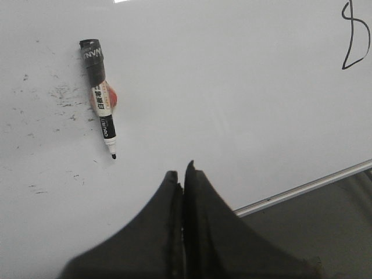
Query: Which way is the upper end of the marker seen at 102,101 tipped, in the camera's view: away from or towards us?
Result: towards
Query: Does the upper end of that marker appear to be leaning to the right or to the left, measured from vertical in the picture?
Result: left
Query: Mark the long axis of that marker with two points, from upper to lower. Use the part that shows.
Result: 88,39 and 115,159
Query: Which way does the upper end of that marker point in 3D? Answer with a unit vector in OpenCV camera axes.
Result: x=-0.09, y=-0.89, z=-0.45
